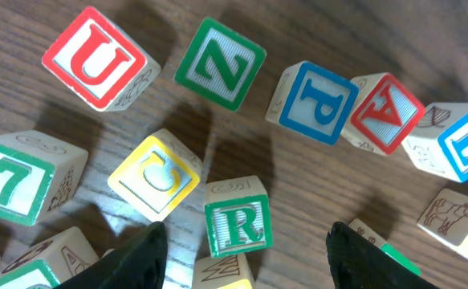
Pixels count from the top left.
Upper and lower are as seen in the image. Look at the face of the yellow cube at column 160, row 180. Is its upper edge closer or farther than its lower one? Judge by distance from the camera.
Closer.
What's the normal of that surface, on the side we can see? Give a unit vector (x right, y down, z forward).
[0.09, 0.15, -0.99]
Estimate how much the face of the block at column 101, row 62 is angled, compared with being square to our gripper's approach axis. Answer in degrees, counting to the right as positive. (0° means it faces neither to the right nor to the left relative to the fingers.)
7
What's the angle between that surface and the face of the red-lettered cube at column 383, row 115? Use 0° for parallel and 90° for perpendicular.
1°.
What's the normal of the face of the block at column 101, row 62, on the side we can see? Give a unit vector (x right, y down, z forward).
[0.07, 0.16, -0.98]
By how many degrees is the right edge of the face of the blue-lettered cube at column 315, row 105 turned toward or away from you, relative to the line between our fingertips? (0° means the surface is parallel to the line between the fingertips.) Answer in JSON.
{"direction": "away", "degrees": 6}
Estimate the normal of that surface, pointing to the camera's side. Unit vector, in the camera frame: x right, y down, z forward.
[0.07, 0.15, -0.99]
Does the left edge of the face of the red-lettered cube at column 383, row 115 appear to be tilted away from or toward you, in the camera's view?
Toward.
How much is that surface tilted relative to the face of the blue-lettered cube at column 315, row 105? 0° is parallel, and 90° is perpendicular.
1°.
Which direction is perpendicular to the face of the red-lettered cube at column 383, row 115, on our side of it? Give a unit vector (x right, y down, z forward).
[0.08, 0.15, -0.99]
